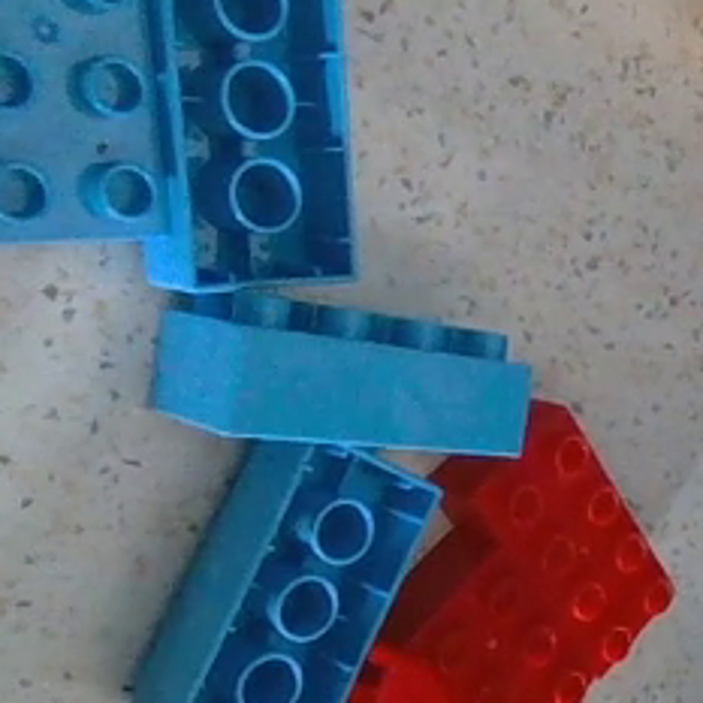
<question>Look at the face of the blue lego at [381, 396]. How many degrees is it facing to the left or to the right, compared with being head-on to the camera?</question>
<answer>to the right by 31°</answer>
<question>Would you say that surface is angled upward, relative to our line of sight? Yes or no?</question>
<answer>no</answer>
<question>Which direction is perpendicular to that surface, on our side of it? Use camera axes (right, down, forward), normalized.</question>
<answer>x=0.49, y=0.10, z=-0.87</answer>
